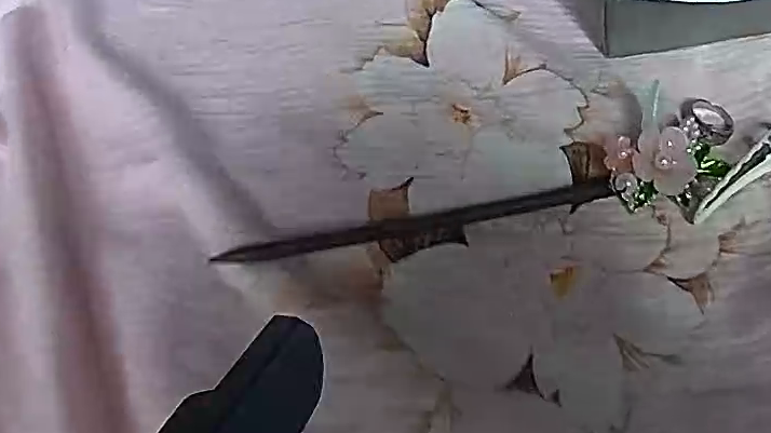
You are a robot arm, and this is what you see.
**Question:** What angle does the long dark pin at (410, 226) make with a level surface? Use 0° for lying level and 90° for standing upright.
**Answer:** 8°

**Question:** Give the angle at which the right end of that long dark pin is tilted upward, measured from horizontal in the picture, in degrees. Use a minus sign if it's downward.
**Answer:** 10

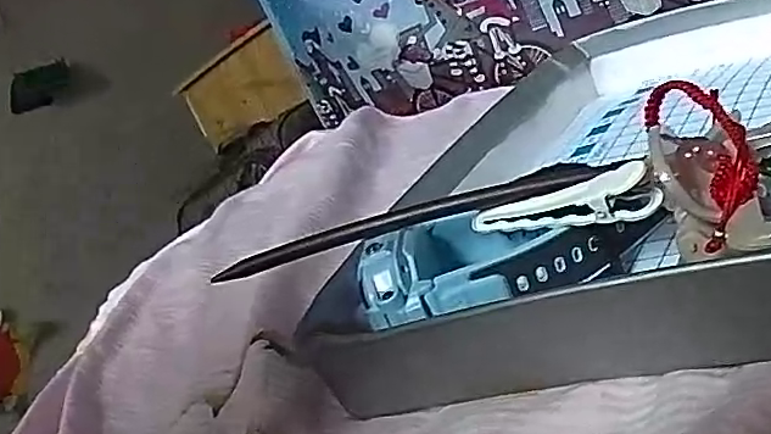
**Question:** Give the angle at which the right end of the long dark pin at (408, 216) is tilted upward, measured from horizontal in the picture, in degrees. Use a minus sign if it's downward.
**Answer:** 15

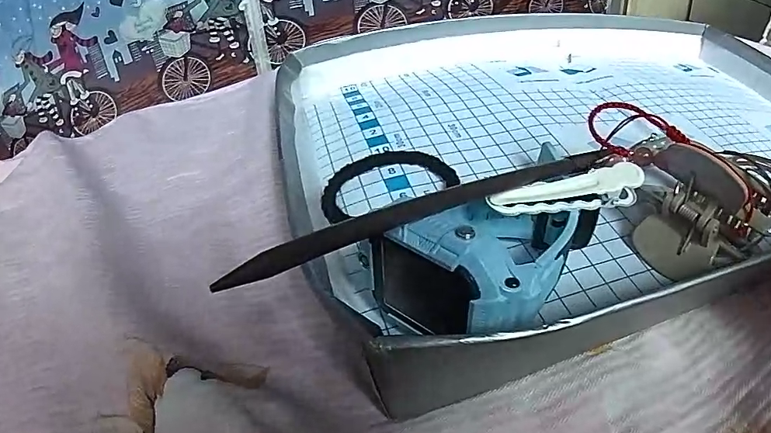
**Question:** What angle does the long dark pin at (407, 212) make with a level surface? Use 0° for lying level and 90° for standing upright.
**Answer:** 15°

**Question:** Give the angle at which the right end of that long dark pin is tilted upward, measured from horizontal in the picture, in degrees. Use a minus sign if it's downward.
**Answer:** 18

